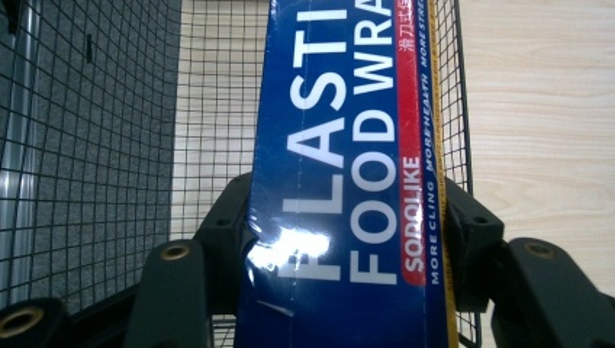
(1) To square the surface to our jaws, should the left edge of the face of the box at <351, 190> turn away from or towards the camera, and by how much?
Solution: turn it towards the camera by 7 degrees
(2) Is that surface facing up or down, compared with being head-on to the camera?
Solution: up
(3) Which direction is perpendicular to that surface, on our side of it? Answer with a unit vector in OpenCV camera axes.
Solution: [-0.12, -0.26, -0.96]
